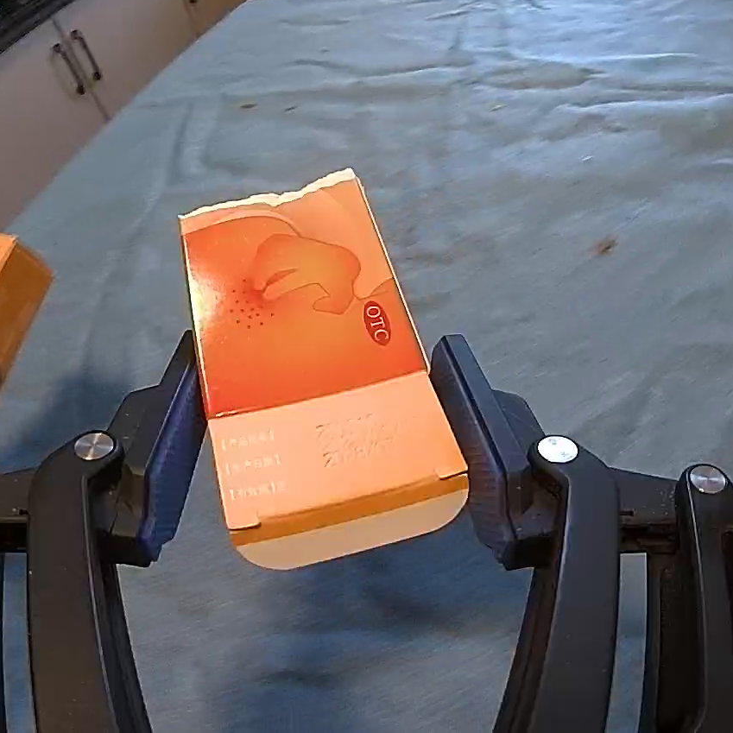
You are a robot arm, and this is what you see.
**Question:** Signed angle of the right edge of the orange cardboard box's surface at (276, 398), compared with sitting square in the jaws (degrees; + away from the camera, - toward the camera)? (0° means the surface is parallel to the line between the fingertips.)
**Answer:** -3

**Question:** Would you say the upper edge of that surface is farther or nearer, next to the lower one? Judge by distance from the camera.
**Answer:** farther

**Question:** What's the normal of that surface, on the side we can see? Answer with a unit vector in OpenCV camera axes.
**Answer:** [0.03, -0.41, -0.91]

